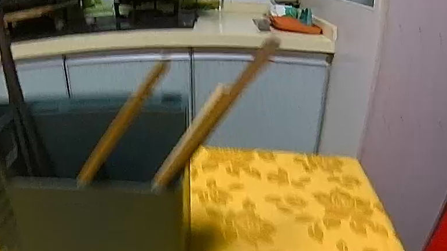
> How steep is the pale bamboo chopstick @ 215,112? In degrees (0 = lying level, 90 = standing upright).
47°.
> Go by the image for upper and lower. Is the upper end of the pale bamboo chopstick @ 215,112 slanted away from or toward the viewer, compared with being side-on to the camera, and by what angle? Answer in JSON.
{"direction": "toward", "degrees": 3}
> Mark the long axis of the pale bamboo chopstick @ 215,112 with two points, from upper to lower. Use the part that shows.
279,39 and 152,186
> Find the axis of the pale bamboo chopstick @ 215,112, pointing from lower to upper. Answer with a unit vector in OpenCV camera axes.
(0.66, -0.75, -0.07)
